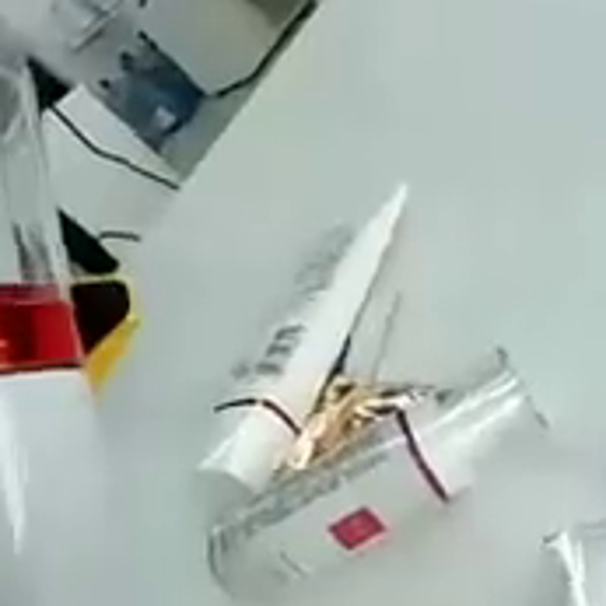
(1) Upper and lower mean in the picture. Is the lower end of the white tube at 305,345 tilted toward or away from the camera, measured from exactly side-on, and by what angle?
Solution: 37 degrees toward.
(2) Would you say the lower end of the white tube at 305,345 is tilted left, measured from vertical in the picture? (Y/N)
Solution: Y
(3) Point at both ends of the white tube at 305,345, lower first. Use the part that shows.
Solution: 206,503 and 395,182
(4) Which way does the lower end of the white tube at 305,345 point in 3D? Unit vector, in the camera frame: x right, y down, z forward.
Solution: (-0.42, 0.68, -0.60)
